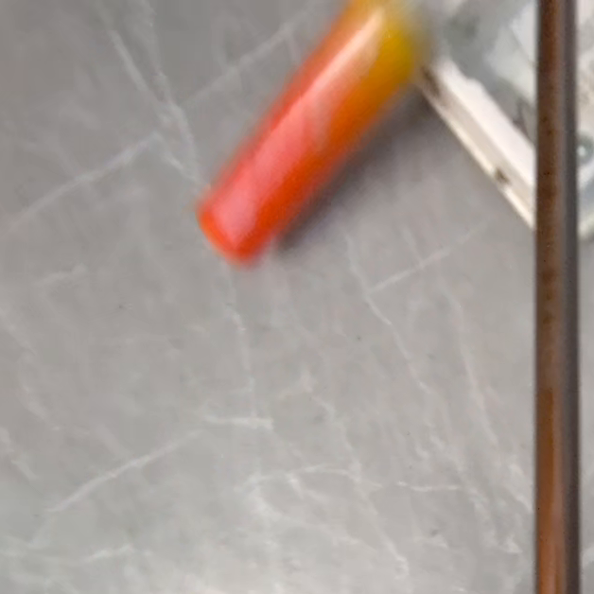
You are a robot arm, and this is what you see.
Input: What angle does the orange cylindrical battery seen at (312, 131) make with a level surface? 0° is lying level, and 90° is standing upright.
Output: 6 degrees
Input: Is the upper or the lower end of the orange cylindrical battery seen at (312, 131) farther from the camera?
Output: the lower end
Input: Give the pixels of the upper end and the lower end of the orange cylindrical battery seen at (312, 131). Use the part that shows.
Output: (416, 13) and (213, 243)
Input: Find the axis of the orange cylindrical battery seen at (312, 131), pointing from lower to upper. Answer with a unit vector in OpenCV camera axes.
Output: x=0.68, y=-0.68, z=-0.29
